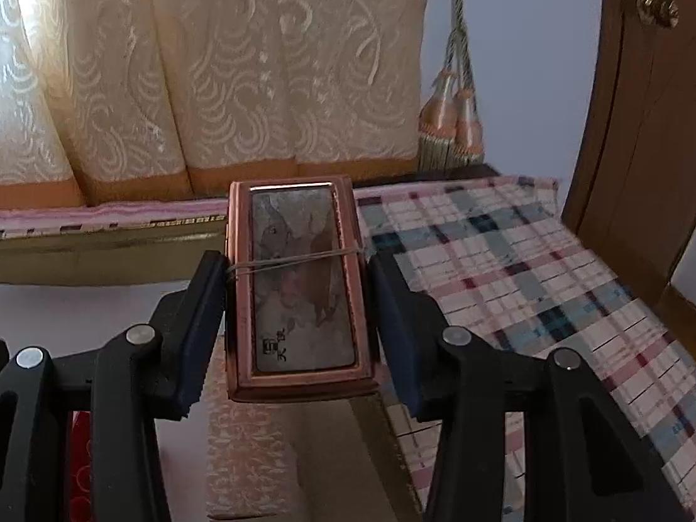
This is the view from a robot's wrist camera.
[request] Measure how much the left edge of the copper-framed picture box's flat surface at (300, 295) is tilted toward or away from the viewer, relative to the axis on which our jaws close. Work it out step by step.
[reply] Normal (right, down, forward): x=0.08, y=-0.47, z=-0.88
Line between the fingertips: x=0.99, y=-0.02, z=0.14
Result: Away by 2 degrees
